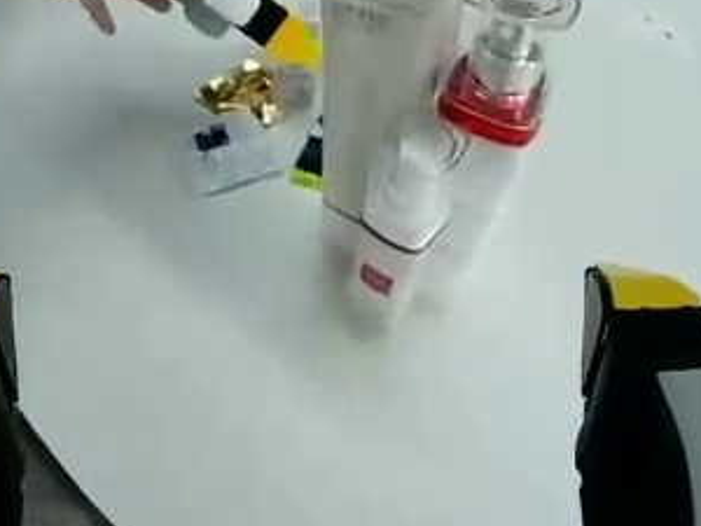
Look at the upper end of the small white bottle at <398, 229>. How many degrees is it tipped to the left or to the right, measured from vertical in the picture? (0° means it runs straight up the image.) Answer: 15 deg right
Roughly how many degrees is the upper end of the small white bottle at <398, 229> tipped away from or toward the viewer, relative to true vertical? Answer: 5 deg away
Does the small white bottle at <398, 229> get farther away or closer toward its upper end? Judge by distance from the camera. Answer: Closer
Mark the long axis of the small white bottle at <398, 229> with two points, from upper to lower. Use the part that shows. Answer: <423, 130> and <370, 326>
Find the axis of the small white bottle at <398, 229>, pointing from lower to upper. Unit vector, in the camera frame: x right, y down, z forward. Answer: [0.11, -0.59, -0.80]
